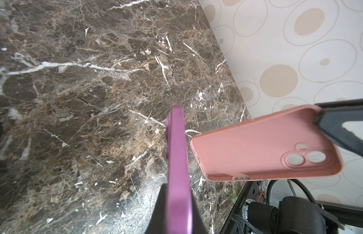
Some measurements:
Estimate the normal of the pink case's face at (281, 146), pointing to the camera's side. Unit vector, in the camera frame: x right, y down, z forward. x=-0.32, y=0.42, z=-0.85
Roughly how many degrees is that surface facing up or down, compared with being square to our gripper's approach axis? 0°
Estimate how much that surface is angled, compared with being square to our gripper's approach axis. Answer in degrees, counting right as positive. -22
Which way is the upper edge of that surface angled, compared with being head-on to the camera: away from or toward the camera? toward
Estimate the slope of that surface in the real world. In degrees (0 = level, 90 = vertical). 69°
